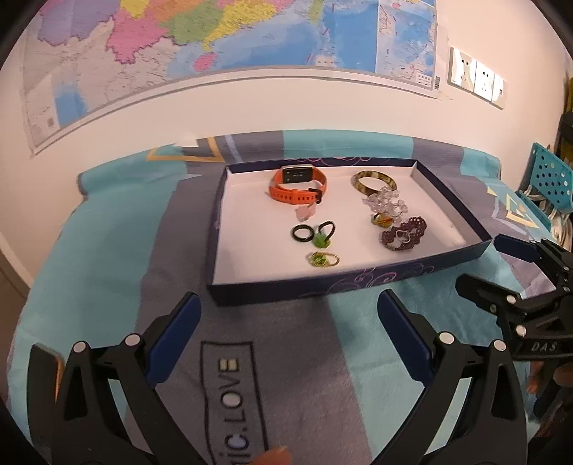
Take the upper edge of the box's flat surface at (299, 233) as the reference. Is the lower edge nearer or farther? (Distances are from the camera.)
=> nearer
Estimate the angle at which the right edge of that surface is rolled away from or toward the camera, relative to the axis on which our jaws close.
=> toward the camera by 1 deg
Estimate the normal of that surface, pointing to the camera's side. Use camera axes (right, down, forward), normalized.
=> (-0.01, -0.71, -0.70)
